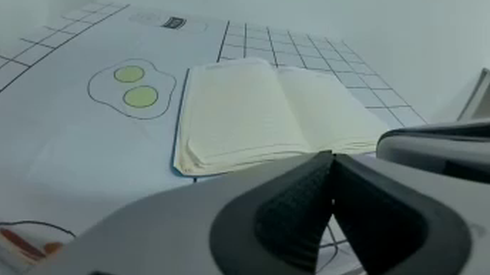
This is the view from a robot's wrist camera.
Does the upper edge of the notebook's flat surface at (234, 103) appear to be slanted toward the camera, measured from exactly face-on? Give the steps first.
Normal (right, down, forward): (-0.01, -0.69, -0.72)
Result: No
